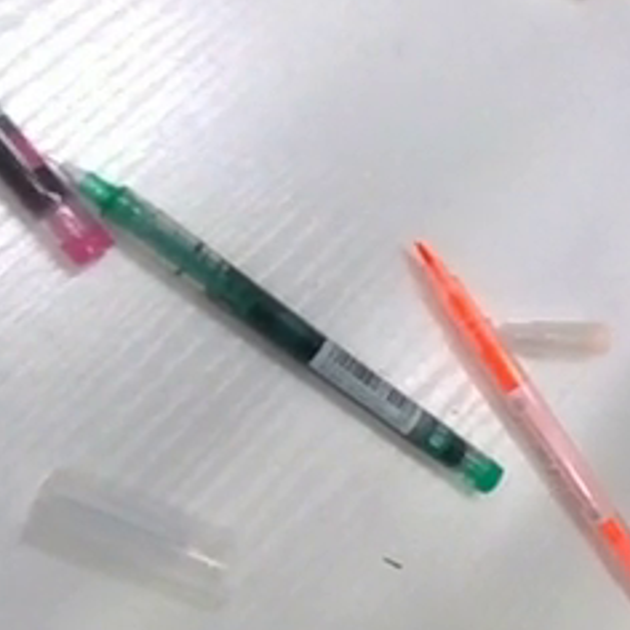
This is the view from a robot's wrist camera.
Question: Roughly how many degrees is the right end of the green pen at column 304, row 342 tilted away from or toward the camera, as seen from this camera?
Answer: away from the camera by 9 degrees

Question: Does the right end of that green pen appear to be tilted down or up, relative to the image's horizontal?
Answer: down

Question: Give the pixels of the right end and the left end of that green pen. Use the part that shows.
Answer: column 496, row 485 and column 69, row 168

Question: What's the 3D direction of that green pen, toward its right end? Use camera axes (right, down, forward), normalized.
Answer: [0.78, 0.60, 0.14]

